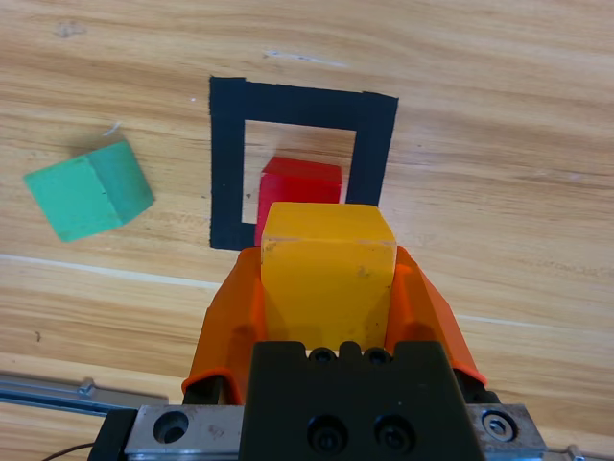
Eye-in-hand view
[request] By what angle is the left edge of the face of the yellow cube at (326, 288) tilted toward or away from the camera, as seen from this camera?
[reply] Toward the camera by 4 degrees
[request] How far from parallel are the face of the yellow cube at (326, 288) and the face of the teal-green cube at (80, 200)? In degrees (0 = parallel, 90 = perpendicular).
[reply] 6 degrees
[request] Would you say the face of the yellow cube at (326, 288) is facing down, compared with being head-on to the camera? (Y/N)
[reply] Y
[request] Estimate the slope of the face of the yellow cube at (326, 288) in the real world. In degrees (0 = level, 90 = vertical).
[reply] 6 degrees
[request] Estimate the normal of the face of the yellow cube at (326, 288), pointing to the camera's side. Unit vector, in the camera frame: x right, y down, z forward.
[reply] x=0.01, y=0.33, z=-0.94
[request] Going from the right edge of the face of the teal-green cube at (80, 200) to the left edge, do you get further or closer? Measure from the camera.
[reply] Further
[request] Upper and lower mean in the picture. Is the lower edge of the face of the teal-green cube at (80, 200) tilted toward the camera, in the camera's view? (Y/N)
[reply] N
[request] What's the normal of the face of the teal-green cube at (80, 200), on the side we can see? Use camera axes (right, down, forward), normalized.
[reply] x=-0.07, y=0.39, z=-0.92
